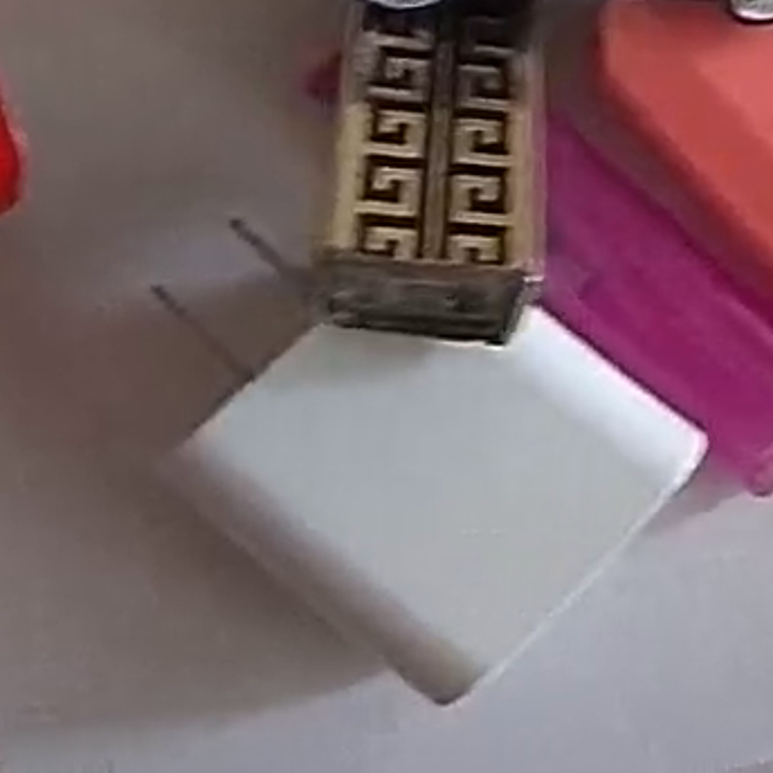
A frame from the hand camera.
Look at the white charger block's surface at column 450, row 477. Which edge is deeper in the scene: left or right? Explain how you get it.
Normal (right, down, forward): x=0.10, y=-0.02, z=-1.00
Result: right
